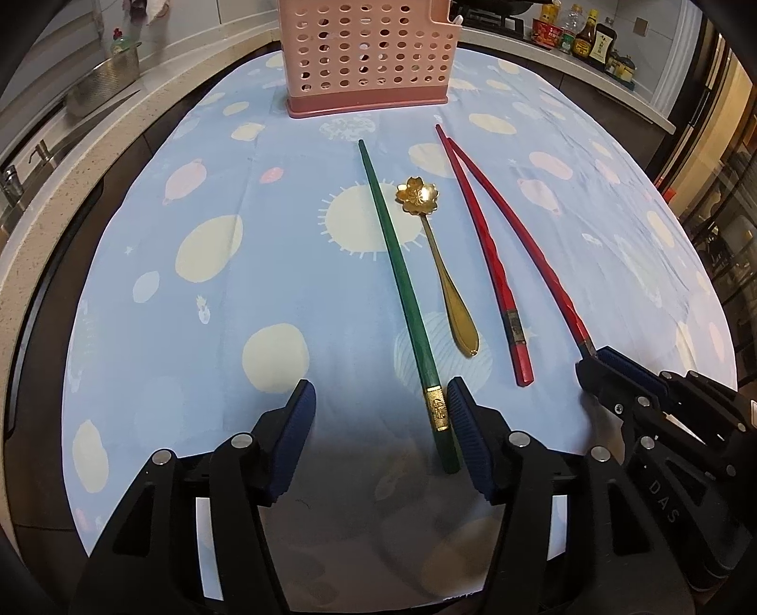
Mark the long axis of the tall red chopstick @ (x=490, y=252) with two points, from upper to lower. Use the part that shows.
(x=436, y=124) and (x=526, y=386)
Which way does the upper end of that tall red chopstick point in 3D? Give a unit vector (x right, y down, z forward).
(-0.06, -0.88, 0.47)
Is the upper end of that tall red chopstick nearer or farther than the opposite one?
Farther.
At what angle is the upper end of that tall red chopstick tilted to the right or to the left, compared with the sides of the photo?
19 deg left.
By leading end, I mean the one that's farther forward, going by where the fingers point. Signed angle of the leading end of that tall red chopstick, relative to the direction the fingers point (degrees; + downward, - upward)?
-46
